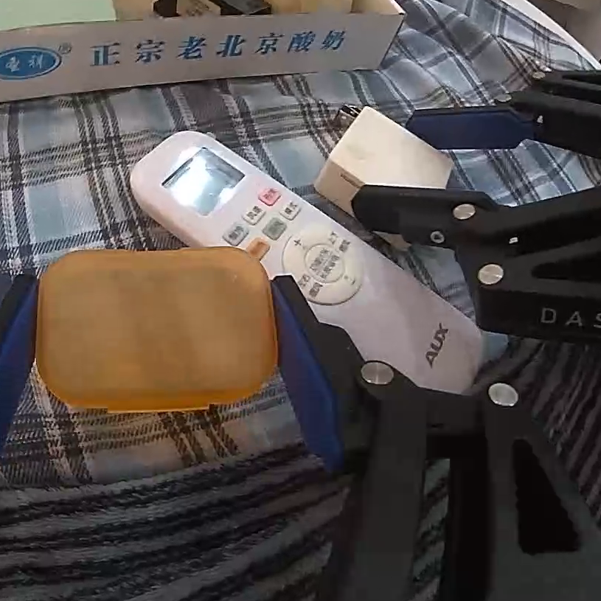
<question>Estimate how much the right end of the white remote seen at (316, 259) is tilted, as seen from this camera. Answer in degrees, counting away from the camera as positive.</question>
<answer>1</answer>
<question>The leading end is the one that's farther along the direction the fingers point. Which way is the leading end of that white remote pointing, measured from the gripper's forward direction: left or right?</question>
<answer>left</answer>
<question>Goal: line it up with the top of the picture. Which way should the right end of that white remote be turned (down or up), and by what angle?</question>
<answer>turn it 35 deg up</answer>
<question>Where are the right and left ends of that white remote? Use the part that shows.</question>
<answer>(478, 374) and (149, 144)</answer>
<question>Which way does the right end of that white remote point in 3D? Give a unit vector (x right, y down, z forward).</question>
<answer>[0.81, 0.58, 0.03]</answer>
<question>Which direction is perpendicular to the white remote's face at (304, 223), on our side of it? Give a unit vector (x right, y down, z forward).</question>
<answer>[0.31, -0.38, -0.87]</answer>
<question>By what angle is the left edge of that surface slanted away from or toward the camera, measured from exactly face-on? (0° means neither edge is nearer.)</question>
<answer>21 deg toward</answer>
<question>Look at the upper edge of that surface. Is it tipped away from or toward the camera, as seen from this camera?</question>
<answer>away</answer>
